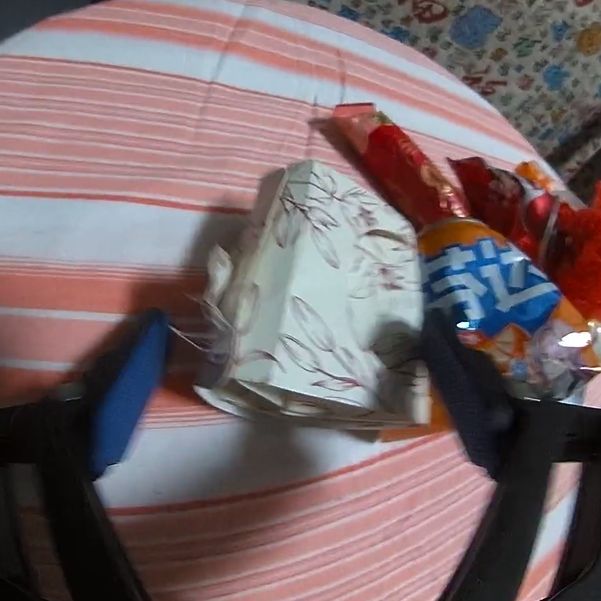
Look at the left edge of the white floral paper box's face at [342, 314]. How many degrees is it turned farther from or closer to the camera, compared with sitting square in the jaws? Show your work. Normal (right, down, forward): x=0.52, y=-0.32, z=-0.79
Line between the fingertips: x=1.00, y=0.00, z=0.03
Result: 30° closer
